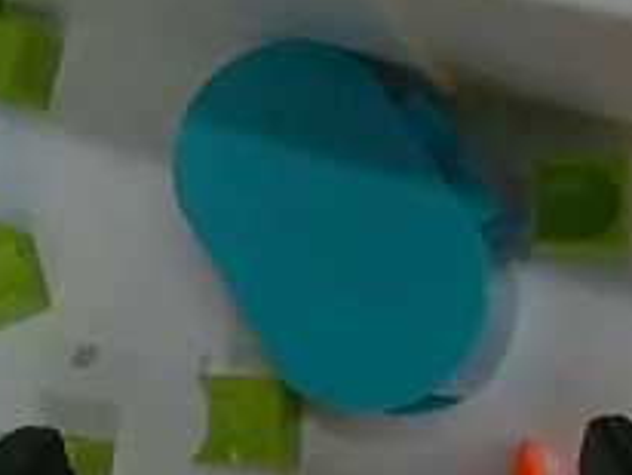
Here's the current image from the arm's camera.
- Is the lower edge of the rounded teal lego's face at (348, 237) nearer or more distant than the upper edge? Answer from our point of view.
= Nearer.
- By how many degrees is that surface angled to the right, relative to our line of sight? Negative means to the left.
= -17
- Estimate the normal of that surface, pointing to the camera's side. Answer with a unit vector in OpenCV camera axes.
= (-0.31, -0.16, -0.94)
